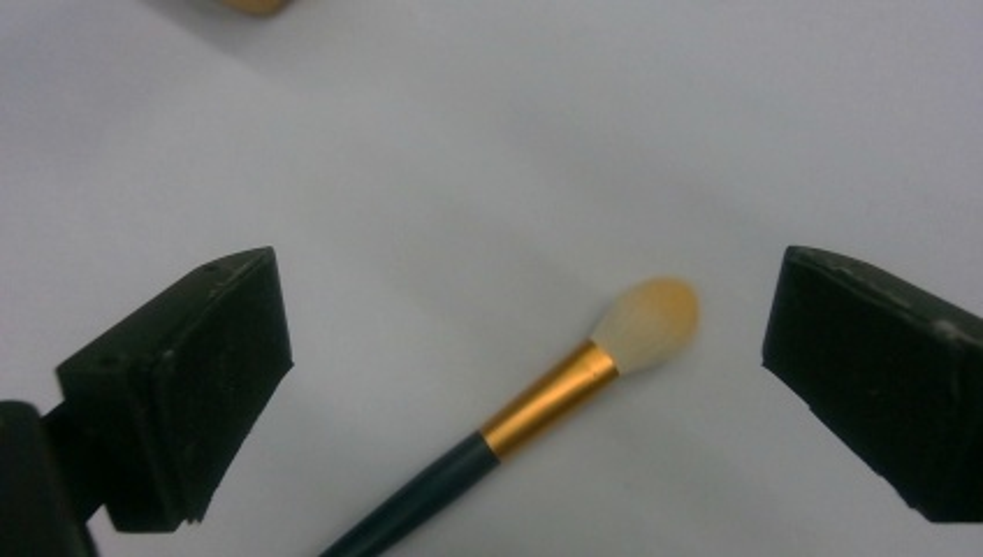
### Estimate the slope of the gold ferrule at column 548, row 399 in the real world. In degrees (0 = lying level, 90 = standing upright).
1 deg.

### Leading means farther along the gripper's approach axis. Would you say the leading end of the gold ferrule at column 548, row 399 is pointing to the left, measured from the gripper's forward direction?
No.

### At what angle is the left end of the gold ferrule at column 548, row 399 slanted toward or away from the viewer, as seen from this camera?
7 deg toward the viewer.

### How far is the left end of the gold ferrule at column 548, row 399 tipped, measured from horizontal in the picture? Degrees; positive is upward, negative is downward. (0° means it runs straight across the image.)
-37

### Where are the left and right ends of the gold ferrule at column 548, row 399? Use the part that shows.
column 488, row 445 and column 608, row 354

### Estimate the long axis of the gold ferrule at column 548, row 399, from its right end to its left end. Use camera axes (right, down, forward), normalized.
[-0.81, 0.57, -0.16]

